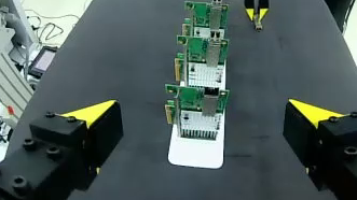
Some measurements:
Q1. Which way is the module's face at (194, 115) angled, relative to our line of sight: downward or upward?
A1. Down

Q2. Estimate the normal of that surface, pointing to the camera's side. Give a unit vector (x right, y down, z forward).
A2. x=-0.13, y=0.81, z=-0.57

